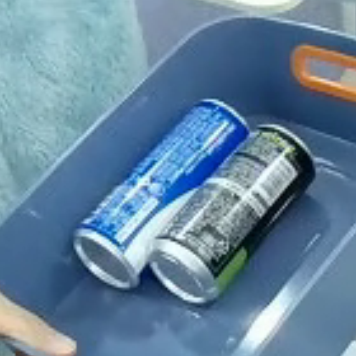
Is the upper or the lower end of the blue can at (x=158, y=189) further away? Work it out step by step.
Ends: upper (x=229, y=109); lower (x=89, y=270)
Axis, lower to upper (right, down, forward): (0.59, -0.68, 0.44)
Result: Upper.

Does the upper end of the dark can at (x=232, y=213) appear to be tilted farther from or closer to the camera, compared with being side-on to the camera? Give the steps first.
Ends: upper (x=298, y=138); lower (x=168, y=288)
Axis, lower to upper (right, down, forward): (0.61, -0.67, 0.43)
Result: Farther.

